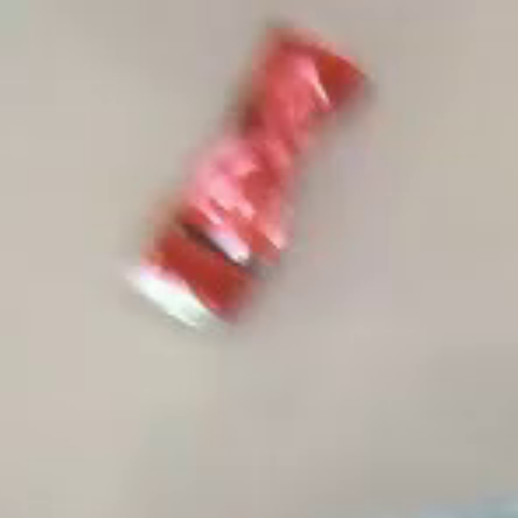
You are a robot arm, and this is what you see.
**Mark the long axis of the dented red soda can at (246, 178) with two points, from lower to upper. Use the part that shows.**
(175, 318) and (325, 43)

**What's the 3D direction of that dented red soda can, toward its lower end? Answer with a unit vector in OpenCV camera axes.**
(-0.43, 0.89, -0.12)

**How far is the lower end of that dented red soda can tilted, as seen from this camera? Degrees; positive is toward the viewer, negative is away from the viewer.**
10

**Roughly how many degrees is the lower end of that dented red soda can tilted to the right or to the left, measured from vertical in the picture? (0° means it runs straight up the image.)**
29° left.

